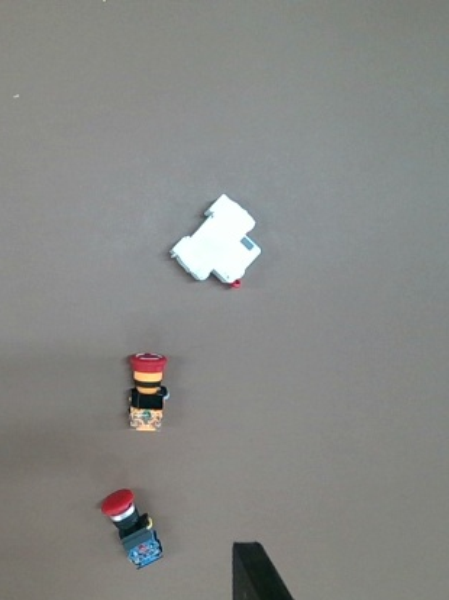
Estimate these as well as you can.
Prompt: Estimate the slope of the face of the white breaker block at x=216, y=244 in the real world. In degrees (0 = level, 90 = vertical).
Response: 1 deg

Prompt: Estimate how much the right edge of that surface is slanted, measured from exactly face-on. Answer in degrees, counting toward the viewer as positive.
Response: -9

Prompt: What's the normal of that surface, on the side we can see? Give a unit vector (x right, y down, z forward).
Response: (0.18, 0.05, -0.98)

